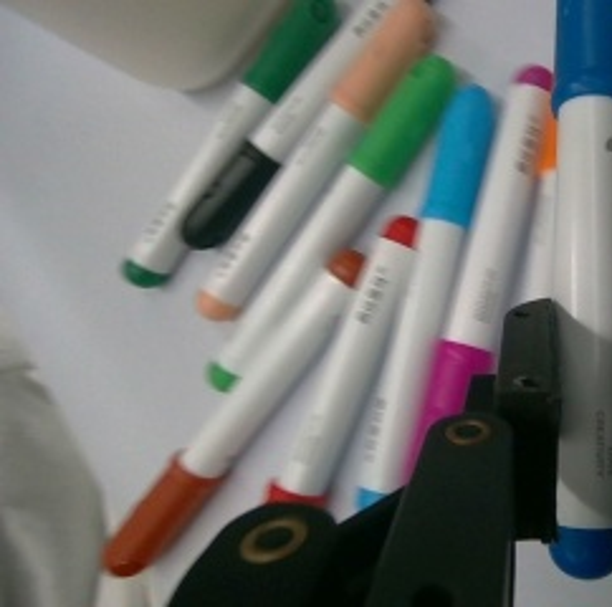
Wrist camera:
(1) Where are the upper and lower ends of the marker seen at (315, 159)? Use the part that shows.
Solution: (424, 2) and (207, 318)
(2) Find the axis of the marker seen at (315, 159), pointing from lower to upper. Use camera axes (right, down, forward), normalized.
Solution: x=0.52, y=-0.81, z=-0.27
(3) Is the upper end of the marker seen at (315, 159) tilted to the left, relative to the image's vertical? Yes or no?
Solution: no
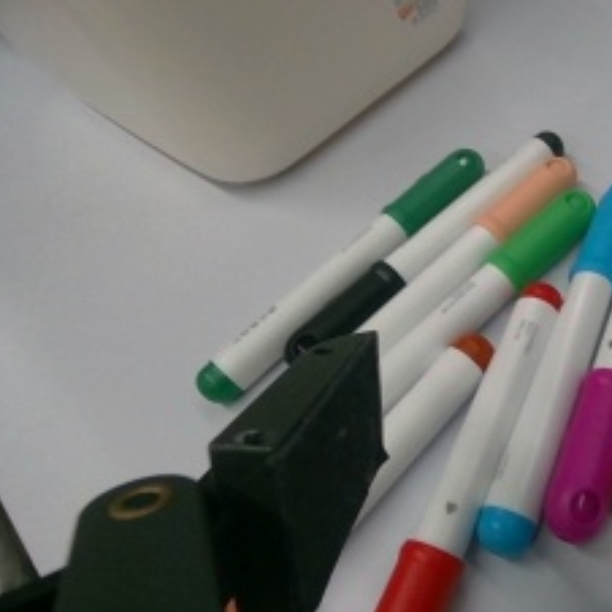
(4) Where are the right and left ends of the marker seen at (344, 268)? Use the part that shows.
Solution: (476, 153) and (201, 393)
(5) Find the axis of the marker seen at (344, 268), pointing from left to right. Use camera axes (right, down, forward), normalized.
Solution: x=0.73, y=-0.68, z=0.10
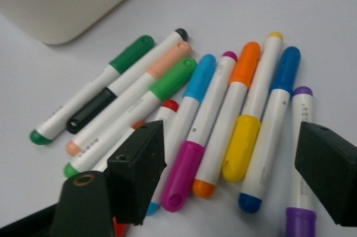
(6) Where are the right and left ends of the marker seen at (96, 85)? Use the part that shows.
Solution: (151, 37) and (32, 142)
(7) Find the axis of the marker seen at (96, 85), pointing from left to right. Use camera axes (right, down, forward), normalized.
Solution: x=0.69, y=-0.72, z=0.11
